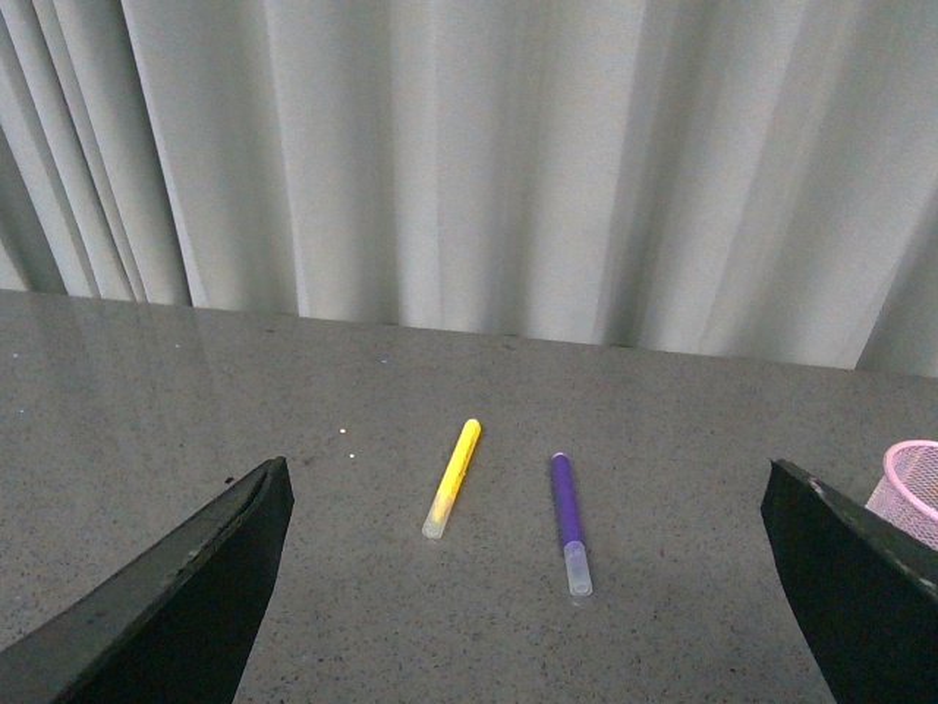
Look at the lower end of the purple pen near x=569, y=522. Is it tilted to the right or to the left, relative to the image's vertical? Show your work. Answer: Ends: lower x=581, y=596; upper x=558, y=453
Result: To the right
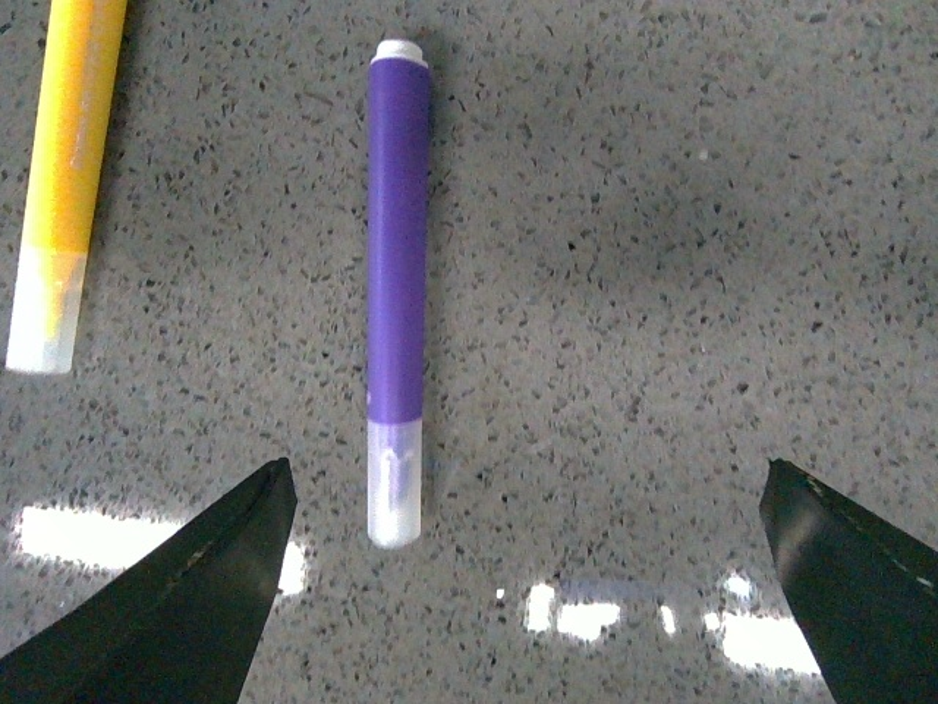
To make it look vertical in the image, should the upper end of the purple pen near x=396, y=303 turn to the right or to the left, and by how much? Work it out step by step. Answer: Ends: upper x=401, y=40; lower x=393, y=547
Result: Turn it 1° to the left
